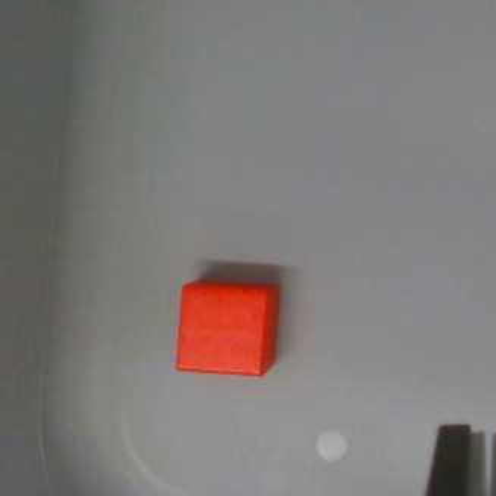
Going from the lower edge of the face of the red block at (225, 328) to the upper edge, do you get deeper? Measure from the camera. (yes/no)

no

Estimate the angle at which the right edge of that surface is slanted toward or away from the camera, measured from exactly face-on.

toward by 18°

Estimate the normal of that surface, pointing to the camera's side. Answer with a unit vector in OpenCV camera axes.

x=-0.29, y=0.08, z=-0.95

